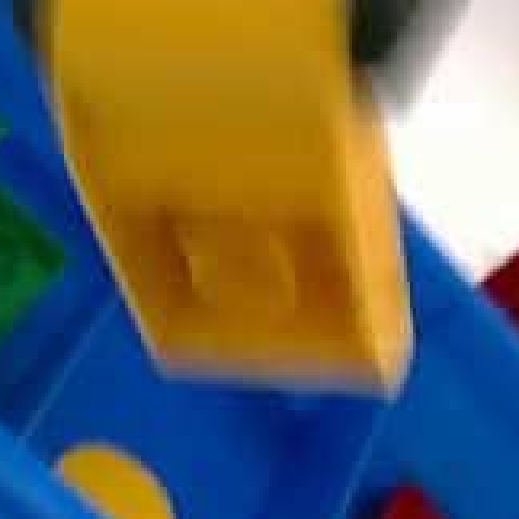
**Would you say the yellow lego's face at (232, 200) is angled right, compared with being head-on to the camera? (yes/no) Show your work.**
Normal (right, down, forward): x=-0.31, y=0.32, z=-0.90
Result: No

